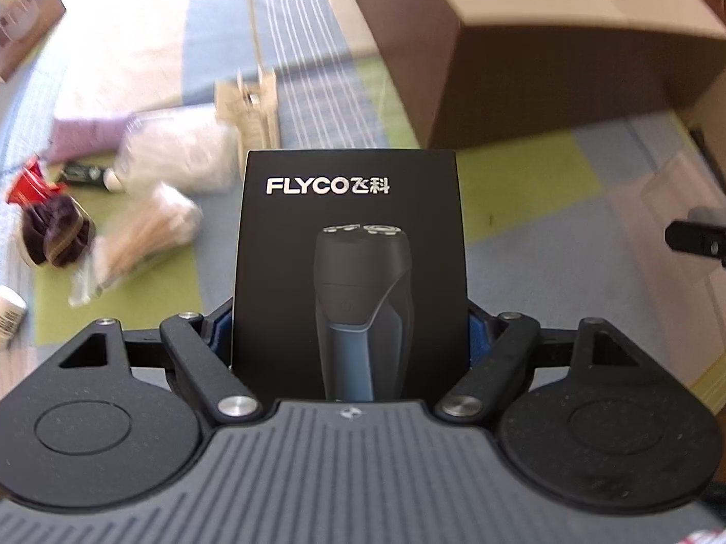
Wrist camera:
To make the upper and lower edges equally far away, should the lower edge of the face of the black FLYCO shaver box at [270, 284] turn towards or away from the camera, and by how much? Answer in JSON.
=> {"turn": "away", "degrees": 8}
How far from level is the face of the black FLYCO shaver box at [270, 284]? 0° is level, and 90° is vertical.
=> 5 degrees
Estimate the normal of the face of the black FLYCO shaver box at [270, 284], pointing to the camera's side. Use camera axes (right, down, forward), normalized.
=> [0.02, -0.16, -0.99]
